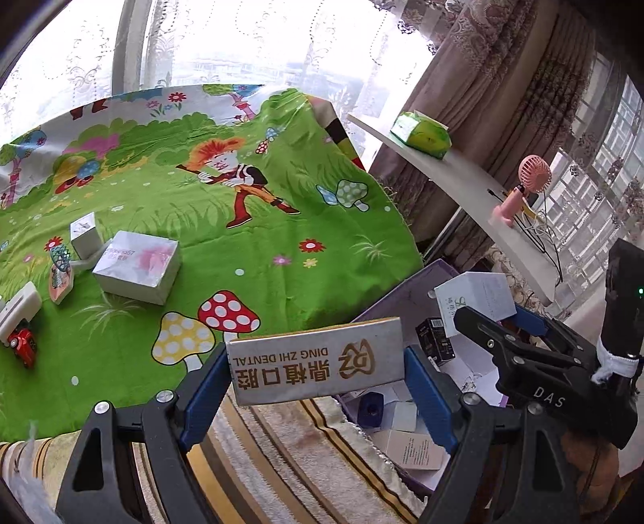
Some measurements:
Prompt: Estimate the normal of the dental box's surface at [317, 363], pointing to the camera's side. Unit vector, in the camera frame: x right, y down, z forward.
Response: (0.10, -0.21, -0.97)

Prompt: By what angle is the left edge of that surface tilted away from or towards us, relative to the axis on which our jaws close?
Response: 4 deg towards us

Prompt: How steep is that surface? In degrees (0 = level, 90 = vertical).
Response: 32 deg

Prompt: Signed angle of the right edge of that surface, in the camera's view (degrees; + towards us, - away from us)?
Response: -5

